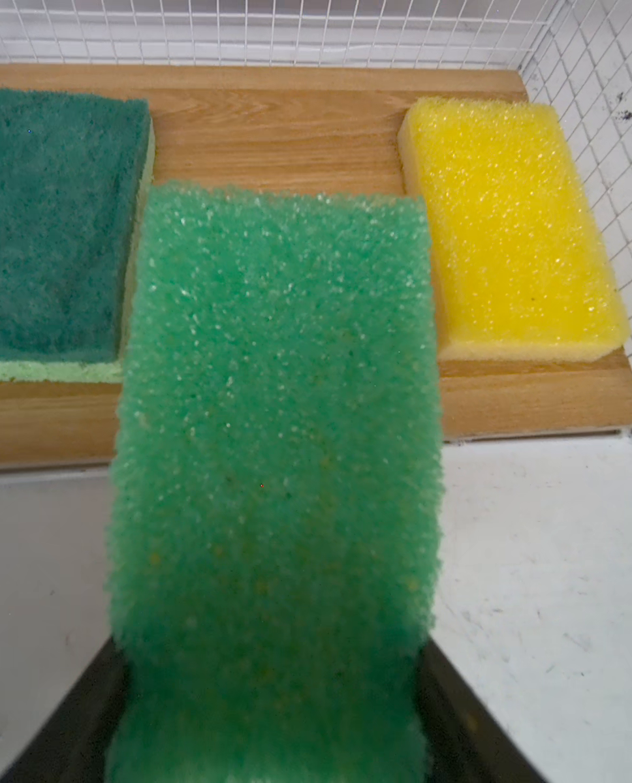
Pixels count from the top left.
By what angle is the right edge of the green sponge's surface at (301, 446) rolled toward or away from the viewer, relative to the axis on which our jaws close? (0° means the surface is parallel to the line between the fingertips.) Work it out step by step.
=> Normal (right, down, forward): [0.17, -0.30, -0.94]
Line between the fingertips: [0.99, 0.00, 0.12]
Result: Away by 3 degrees
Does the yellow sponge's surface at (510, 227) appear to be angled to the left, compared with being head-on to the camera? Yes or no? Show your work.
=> Normal (right, down, forward): [0.16, -0.34, -0.93]
Result: No
